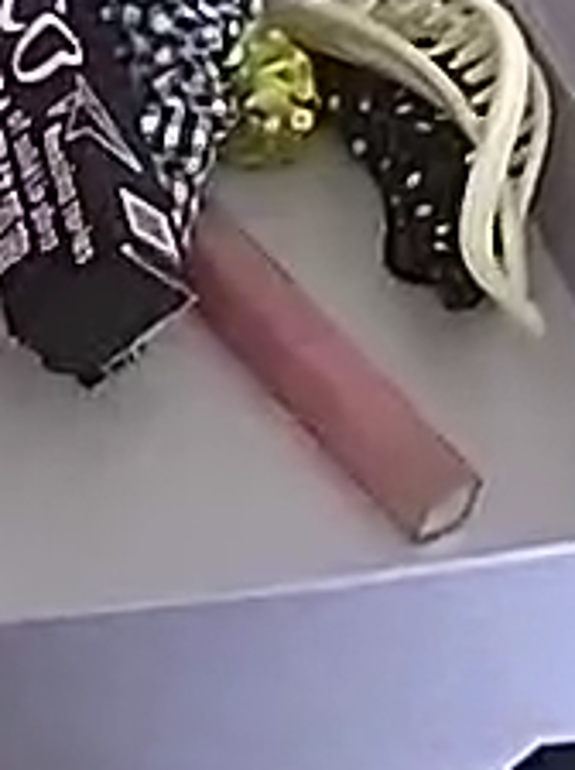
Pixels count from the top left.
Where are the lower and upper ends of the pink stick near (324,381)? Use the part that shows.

(458,530) and (189,233)

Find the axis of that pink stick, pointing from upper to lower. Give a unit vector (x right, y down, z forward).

[0.59, 0.65, -0.48]

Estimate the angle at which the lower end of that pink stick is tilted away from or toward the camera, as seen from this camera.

Toward by 29°

